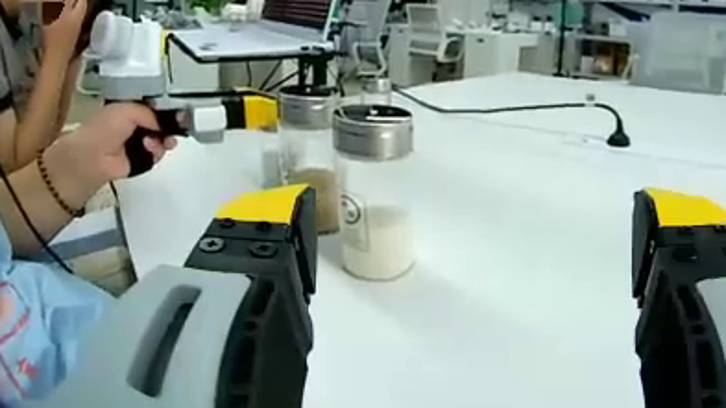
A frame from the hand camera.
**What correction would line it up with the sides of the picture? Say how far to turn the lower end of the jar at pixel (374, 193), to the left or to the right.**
turn it left by 3 degrees

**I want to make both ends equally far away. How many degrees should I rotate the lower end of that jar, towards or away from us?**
turn it towards us by 29 degrees

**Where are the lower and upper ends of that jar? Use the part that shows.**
(381, 279) and (371, 105)

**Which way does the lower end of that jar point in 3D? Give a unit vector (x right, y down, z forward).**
[0.04, 0.88, 0.48]

